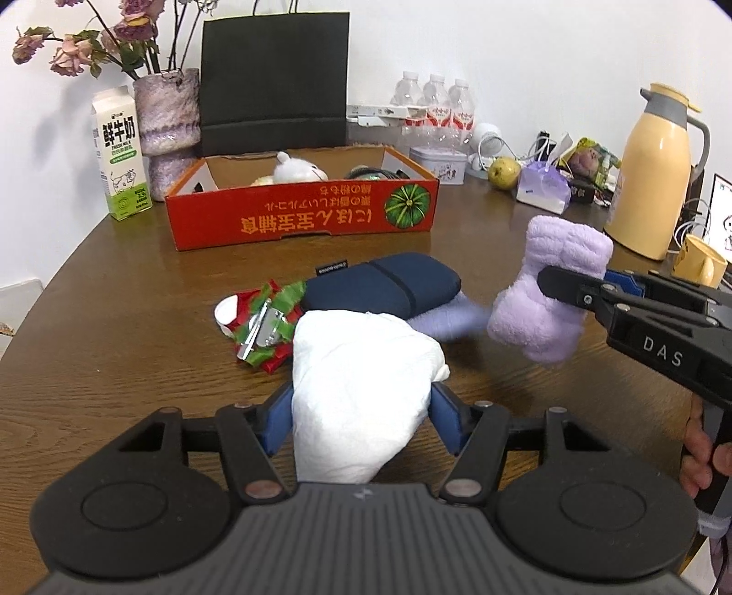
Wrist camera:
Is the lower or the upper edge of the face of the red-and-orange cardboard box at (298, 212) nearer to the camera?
The upper edge

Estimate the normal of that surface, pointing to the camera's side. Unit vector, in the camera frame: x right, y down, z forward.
(0.23, 0.60, -0.77)

